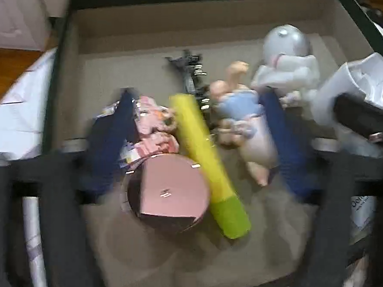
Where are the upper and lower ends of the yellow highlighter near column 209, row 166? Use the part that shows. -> column 178, row 93 and column 241, row 236
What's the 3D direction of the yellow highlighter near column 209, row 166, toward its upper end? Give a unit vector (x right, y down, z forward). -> x=-0.35, y=-0.89, z=0.29
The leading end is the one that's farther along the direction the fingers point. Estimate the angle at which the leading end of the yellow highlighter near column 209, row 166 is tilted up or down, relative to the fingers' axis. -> Up by 31 degrees
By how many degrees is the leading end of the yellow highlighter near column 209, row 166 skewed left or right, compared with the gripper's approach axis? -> Left by 24 degrees
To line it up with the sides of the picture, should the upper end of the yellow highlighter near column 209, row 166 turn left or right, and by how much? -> Turn it right by 24 degrees
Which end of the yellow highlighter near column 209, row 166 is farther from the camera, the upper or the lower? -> The upper end
